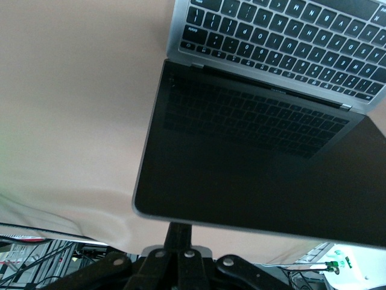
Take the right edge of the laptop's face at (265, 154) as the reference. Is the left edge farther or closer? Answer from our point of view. closer
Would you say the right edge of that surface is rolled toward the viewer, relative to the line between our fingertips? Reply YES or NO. NO
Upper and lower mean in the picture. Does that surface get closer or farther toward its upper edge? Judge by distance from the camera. farther
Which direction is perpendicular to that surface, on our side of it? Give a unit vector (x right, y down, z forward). [0.25, -0.70, -0.67]
